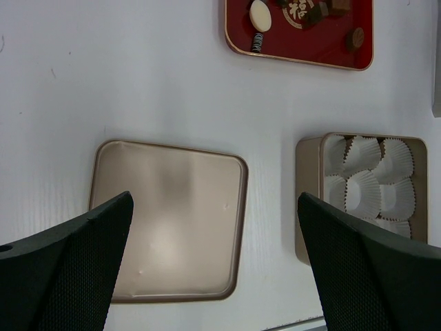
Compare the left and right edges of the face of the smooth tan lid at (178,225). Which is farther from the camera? right
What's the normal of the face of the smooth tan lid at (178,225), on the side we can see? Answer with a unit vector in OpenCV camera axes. [0.30, -0.02, -0.95]
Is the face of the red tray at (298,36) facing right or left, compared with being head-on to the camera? right
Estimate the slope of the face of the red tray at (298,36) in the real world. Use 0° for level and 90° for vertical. 0 deg
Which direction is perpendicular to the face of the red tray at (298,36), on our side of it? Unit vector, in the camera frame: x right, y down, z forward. [0.30, -0.02, -0.95]
